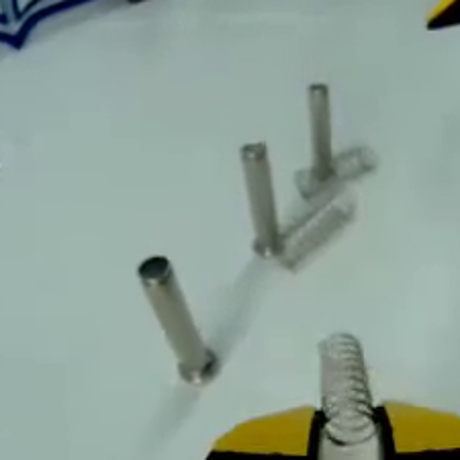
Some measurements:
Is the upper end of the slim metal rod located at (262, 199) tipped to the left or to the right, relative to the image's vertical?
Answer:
left
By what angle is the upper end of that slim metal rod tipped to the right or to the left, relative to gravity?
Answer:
right by 1°
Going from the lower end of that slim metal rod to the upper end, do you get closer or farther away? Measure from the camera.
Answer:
closer
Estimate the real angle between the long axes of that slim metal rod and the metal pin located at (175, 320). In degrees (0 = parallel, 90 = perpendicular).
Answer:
0°
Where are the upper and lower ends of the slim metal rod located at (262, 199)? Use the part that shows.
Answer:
(253, 143) and (271, 256)
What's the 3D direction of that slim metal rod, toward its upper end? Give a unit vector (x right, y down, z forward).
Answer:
[-0.18, -0.77, -0.62]
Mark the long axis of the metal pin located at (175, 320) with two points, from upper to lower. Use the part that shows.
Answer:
(149, 258) and (205, 381)
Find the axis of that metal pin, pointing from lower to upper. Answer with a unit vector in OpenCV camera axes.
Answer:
[-0.17, -0.77, -0.61]
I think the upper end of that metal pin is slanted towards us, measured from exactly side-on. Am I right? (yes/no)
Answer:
yes
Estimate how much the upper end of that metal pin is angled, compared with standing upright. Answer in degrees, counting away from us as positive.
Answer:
0
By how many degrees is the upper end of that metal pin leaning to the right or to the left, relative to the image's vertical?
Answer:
left by 24°
